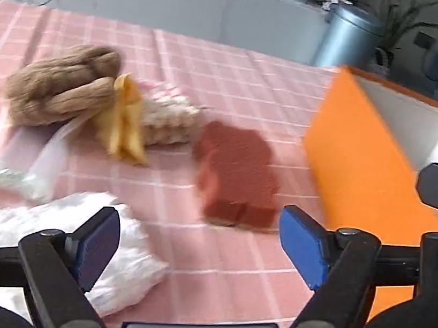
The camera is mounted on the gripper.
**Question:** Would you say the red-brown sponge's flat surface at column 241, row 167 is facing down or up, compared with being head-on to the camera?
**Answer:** up

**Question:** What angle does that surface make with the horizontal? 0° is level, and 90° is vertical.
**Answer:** 0°

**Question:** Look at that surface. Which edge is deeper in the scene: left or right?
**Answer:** the right edge

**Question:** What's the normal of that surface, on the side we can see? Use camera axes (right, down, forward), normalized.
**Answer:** (0.32, -0.73, -0.60)

